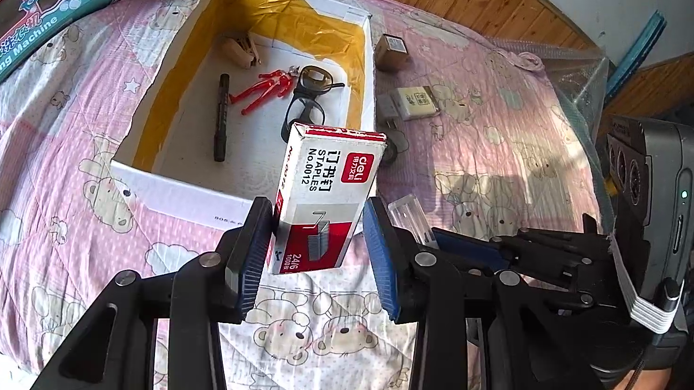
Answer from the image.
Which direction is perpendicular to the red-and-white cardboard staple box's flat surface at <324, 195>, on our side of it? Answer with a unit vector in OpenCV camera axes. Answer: x=0.42, y=0.51, z=-0.75
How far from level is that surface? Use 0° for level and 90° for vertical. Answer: 50 degrees
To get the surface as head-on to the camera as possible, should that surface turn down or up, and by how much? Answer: turn it 34 degrees up
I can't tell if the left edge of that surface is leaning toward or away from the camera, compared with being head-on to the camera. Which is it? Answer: toward
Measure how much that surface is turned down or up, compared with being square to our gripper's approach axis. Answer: 5 degrees down
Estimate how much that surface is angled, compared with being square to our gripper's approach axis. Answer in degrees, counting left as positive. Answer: -19
